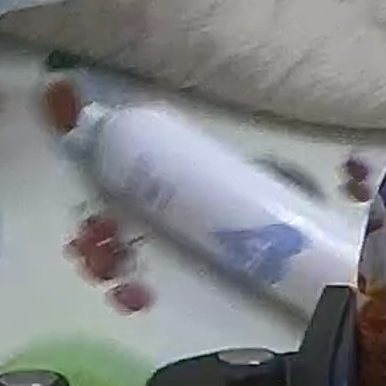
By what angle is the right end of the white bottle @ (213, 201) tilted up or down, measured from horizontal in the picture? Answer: 33 degrees down.
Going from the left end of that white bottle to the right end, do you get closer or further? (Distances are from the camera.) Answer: Closer.
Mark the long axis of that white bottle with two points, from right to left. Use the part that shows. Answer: (350, 286) and (78, 112)
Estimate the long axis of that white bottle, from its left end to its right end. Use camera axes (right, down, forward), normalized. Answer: x=0.82, y=0.52, z=-0.24
